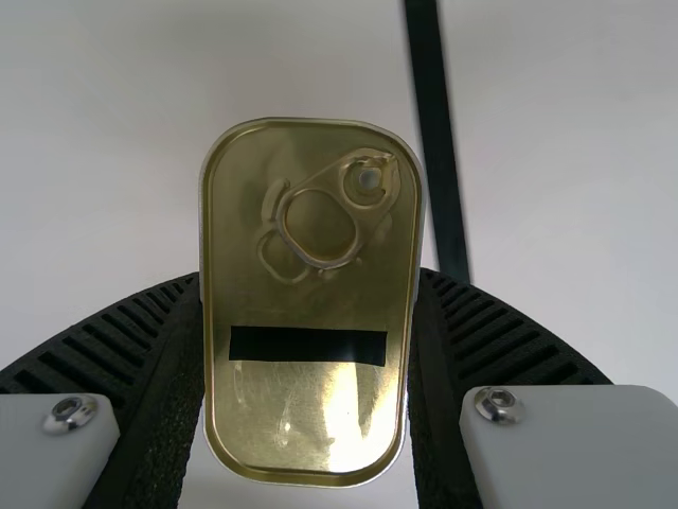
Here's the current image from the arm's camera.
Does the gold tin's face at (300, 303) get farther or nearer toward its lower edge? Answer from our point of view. Farther.
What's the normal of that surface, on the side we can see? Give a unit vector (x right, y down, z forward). x=-0.02, y=0.13, z=-0.99
